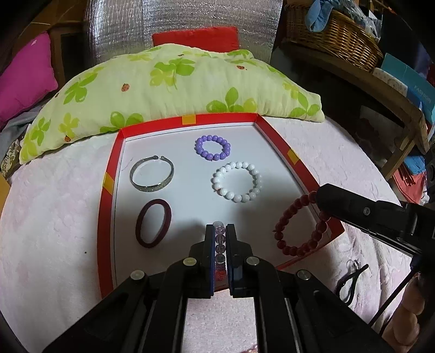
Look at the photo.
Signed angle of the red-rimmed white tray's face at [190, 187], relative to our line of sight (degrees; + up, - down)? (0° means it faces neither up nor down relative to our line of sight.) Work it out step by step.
Normal (right, down, forward): [0.10, -0.66, -0.75]
Result: 37
